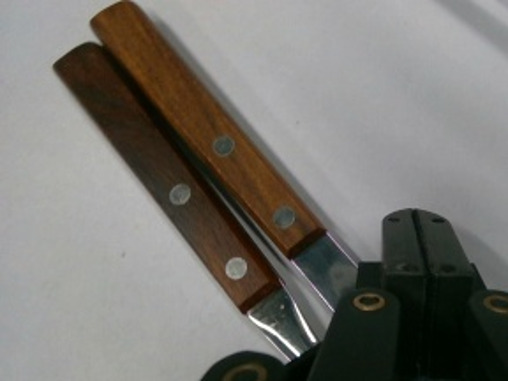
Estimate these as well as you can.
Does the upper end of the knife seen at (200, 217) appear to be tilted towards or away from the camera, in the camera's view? Away.
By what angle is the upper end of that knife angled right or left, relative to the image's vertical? Left by 39°.
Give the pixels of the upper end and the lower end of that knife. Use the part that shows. (67, 51) and (307, 350)
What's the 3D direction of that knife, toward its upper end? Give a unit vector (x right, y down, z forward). (-0.59, -0.74, 0.33)
